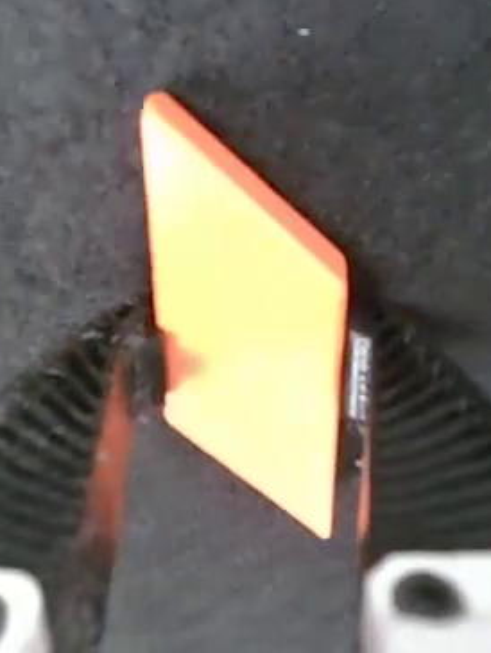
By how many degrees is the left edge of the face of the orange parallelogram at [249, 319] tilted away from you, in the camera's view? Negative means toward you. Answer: 13
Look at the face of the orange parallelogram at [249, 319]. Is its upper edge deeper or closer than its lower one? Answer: closer
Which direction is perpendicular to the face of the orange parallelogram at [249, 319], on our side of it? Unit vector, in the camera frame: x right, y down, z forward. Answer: [-0.18, 0.61, -0.77]
